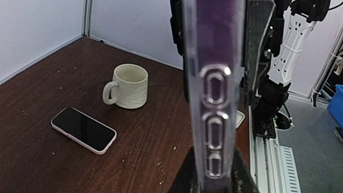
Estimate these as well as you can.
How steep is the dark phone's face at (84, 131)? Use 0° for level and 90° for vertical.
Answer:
1 deg.
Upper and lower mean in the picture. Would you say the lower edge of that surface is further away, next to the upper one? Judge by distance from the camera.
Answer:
No.
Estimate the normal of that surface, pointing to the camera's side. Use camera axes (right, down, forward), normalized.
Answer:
x=0.19, y=-0.77, z=-0.61
